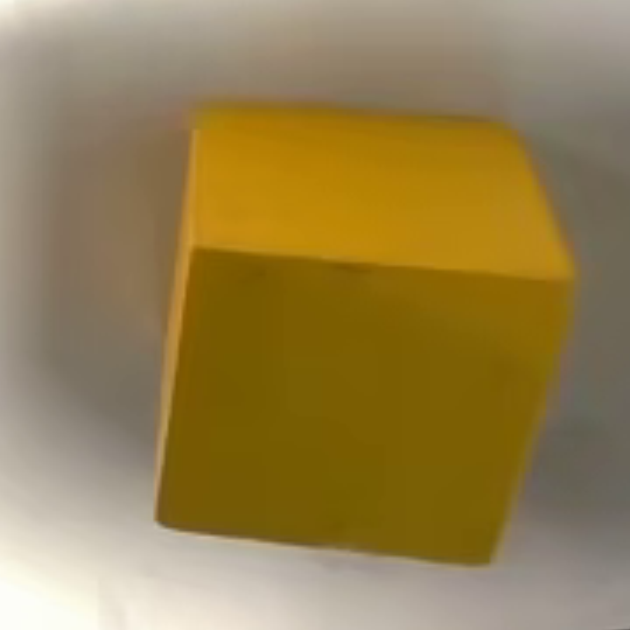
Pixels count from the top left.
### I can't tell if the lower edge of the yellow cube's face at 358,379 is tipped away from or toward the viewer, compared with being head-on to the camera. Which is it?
away from the viewer

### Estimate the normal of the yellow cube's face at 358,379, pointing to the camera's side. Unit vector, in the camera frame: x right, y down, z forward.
x=0.07, y=0.52, z=-0.85

